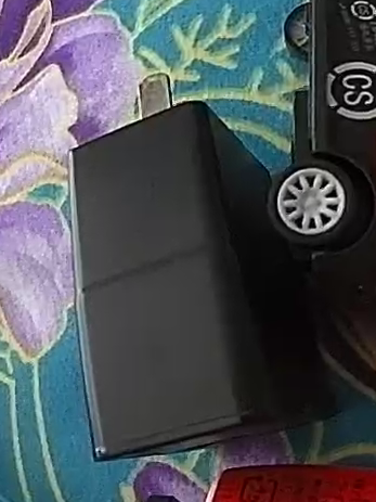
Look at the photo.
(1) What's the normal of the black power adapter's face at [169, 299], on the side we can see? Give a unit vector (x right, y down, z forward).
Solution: x=-0.46, y=-0.26, z=-0.85
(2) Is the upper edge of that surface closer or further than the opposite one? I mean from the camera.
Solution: further
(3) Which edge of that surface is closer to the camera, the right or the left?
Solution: right
